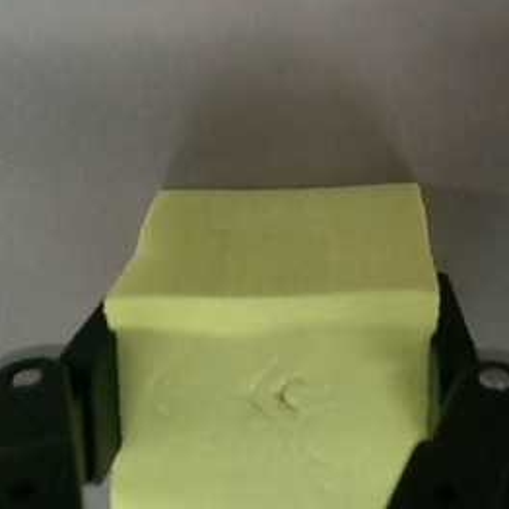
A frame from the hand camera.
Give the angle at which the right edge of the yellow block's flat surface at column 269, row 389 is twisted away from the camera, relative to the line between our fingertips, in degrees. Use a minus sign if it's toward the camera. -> 1
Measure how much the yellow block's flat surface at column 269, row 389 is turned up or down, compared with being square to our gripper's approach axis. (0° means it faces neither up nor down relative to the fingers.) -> Down by 1°
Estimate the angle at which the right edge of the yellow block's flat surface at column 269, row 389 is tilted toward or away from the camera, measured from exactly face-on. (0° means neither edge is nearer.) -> Toward by 3°
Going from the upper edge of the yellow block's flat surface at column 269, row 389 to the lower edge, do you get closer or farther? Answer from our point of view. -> Farther
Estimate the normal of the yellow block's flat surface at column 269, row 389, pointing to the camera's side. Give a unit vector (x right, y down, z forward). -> [-0.07, 0.35, -0.93]
